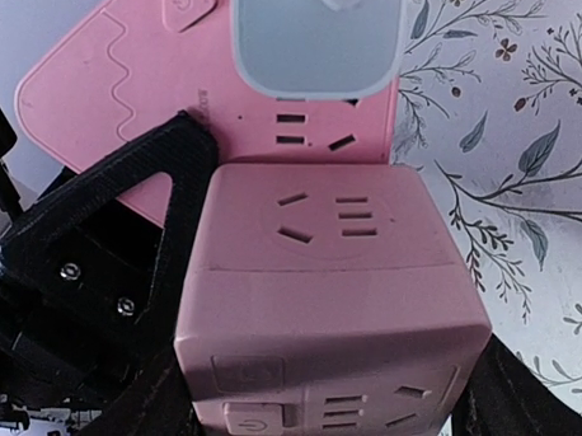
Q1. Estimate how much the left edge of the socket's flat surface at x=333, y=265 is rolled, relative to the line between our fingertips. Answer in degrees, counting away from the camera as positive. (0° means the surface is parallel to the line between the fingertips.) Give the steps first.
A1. Normal (right, down, forward): [0.03, -0.77, -0.63]
Line between the fingertips: [1.00, -0.01, -0.09]
Result: -6

